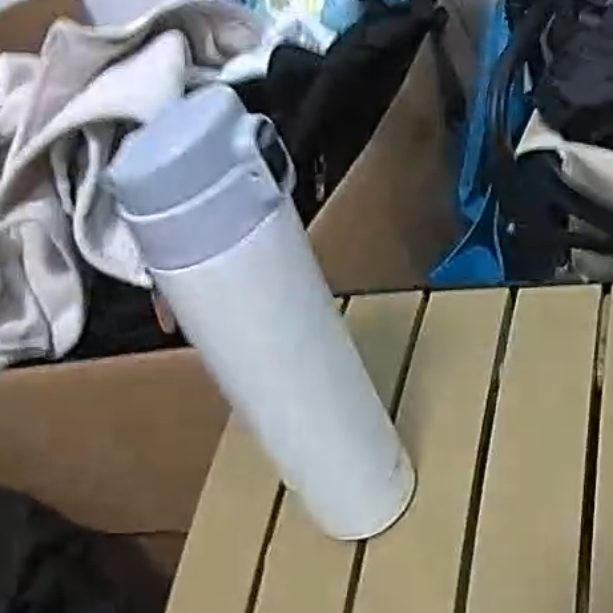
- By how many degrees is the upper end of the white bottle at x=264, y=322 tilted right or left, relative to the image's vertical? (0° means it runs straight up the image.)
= 26 degrees left
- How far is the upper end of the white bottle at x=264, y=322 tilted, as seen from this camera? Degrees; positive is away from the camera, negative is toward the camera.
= -40
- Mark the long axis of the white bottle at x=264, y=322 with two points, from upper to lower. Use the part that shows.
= x=168, y=105 and x=380, y=531
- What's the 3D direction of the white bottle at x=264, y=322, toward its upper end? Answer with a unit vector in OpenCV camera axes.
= [-0.34, -0.72, -0.61]
